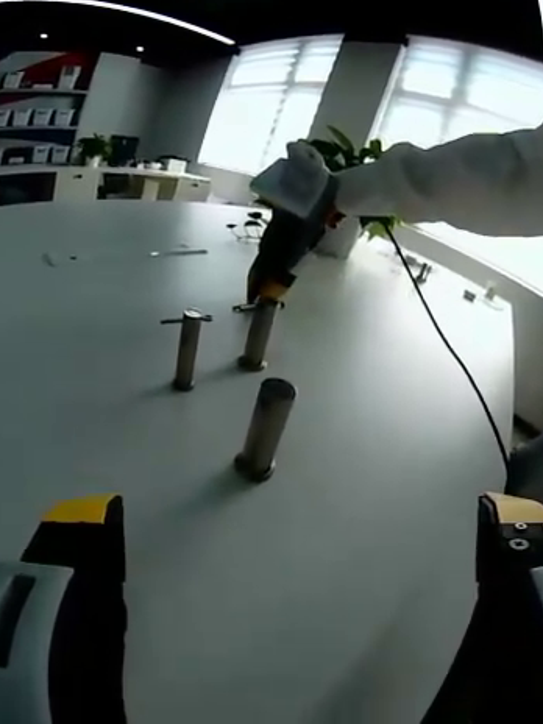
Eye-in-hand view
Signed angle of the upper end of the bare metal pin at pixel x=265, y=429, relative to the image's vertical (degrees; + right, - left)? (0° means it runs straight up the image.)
18
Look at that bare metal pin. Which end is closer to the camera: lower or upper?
The upper end
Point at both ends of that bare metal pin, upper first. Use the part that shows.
x=282, y=379 and x=249, y=479
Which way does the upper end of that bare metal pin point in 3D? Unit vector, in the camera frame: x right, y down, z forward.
x=0.25, y=-0.82, z=-0.51
